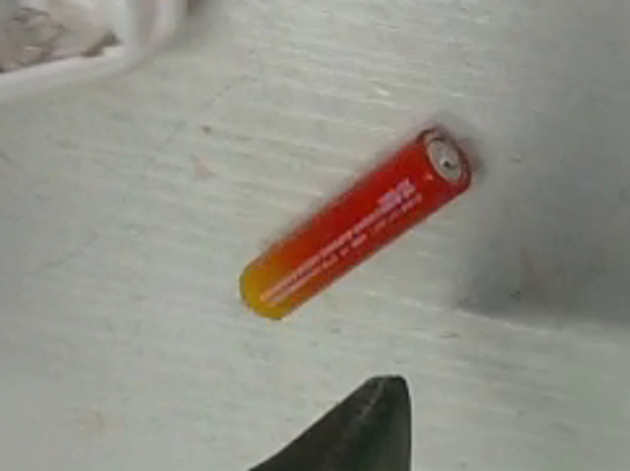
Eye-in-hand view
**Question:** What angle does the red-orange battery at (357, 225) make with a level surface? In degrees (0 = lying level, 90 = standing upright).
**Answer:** 1°.

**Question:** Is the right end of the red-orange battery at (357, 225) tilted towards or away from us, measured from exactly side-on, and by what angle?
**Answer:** 38° towards.

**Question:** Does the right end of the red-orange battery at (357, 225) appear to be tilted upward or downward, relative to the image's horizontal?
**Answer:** Up.

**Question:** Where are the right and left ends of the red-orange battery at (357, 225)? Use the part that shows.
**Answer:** (462, 146) and (249, 307)

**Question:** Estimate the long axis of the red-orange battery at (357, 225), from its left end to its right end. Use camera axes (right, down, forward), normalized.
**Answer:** (0.61, -0.48, -0.63)

